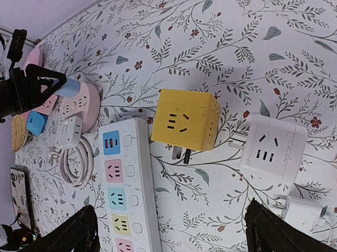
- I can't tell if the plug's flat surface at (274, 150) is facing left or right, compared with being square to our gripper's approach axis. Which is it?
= Left.
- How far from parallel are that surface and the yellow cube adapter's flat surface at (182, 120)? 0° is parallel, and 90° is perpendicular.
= 1 deg.
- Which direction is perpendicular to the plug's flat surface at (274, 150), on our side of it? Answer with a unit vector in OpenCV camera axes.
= x=-0.45, y=-0.12, z=-0.89
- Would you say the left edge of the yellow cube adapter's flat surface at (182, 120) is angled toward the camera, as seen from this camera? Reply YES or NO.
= NO
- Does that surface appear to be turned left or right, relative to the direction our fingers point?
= Left.
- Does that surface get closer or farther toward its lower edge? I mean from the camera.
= Closer.
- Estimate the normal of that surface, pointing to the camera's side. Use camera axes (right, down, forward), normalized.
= x=-0.44, y=-0.11, z=-0.89
